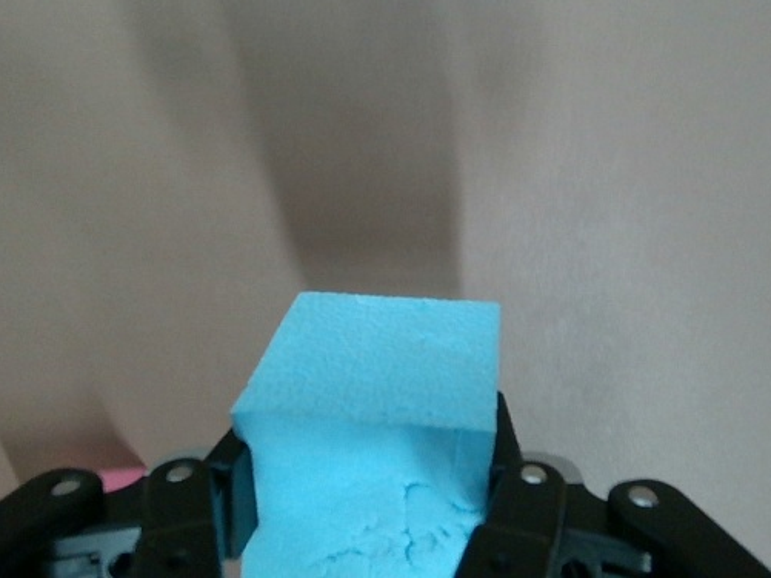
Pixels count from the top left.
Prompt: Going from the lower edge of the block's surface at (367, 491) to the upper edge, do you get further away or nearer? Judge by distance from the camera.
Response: nearer

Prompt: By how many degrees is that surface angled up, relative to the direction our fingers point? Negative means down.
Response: -7

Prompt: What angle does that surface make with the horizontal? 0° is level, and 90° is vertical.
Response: 5°

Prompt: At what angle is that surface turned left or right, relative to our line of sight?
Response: 13° left

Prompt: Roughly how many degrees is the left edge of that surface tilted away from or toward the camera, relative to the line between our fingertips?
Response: 6° away

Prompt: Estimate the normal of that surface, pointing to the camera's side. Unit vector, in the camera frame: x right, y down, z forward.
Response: x=-0.16, y=0.33, z=-0.93

